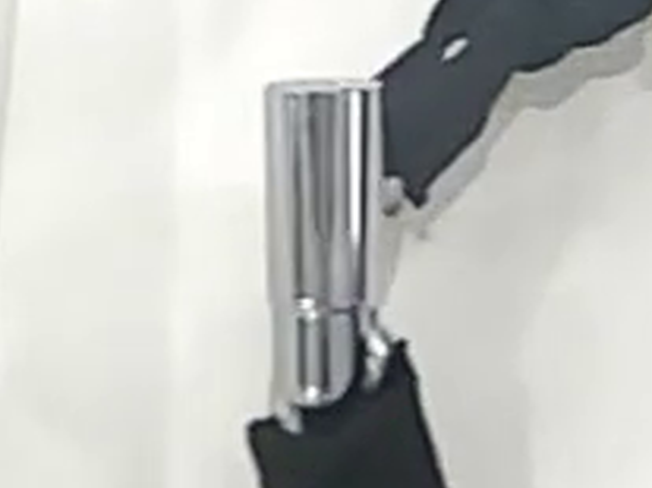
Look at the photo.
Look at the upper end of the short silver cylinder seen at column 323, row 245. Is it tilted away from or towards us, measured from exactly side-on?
towards
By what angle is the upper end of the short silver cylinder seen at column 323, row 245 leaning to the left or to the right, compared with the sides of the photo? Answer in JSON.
{"direction": "left", "degrees": 1}
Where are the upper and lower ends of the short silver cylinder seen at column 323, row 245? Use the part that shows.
column 319, row 77 and column 328, row 419
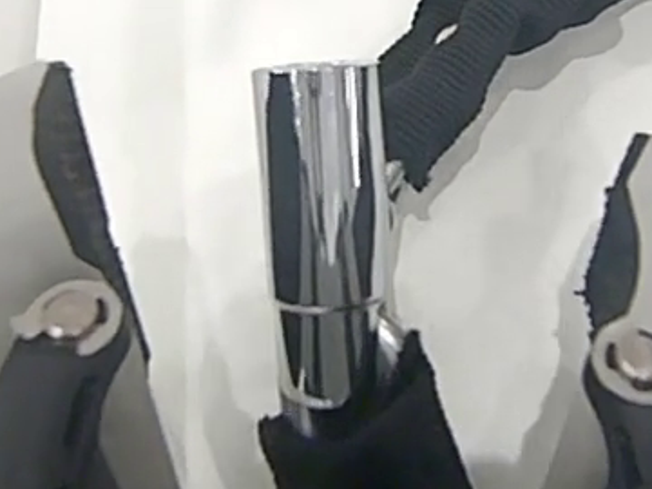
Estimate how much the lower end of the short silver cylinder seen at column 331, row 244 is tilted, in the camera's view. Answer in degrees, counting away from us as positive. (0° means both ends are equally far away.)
13
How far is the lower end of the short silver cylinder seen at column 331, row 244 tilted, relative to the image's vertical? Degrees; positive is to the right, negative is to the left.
2
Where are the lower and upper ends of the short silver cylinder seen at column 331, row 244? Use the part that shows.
column 337, row 431 and column 325, row 64
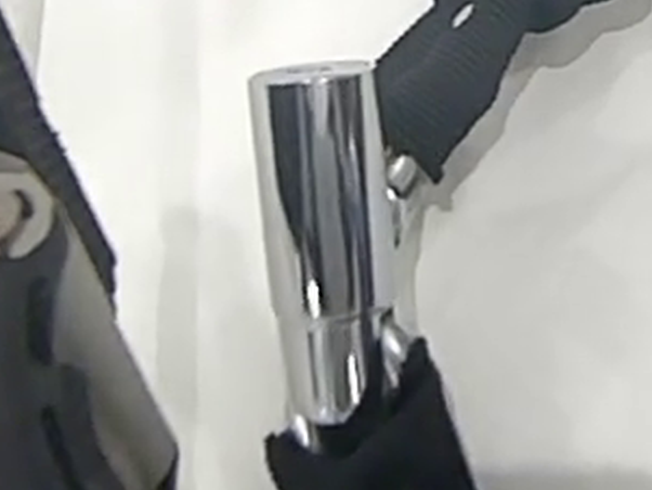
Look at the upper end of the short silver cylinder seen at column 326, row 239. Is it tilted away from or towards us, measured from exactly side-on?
towards
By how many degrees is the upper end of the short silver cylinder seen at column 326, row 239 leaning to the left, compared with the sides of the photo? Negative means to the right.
8
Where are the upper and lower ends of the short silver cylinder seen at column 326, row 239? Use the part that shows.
column 301, row 66 and column 353, row 424
